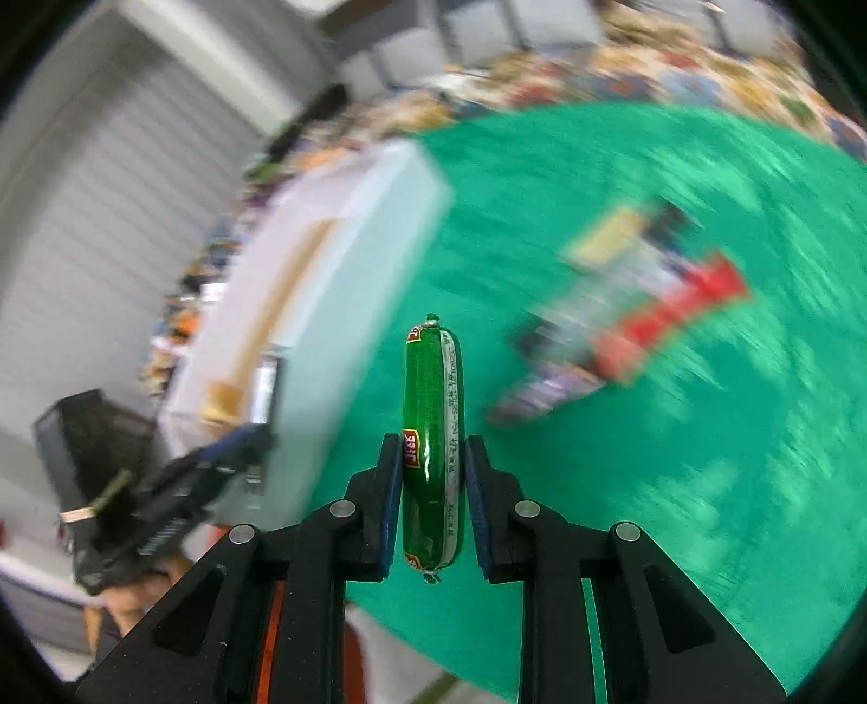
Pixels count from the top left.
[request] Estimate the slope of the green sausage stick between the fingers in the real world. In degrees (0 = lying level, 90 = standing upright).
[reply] 8 degrees.
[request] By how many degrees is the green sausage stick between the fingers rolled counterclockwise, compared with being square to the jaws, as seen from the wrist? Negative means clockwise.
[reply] 0
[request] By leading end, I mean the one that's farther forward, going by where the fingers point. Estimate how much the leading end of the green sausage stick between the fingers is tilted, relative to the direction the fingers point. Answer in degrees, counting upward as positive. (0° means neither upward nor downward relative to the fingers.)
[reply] 57
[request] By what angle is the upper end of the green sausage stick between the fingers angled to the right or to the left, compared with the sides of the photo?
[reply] 0 degrees.
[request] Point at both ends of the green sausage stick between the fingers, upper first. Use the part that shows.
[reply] (x=433, y=314) and (x=433, y=583)
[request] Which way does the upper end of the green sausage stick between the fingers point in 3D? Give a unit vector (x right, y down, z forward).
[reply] [0.00, -0.94, 0.33]
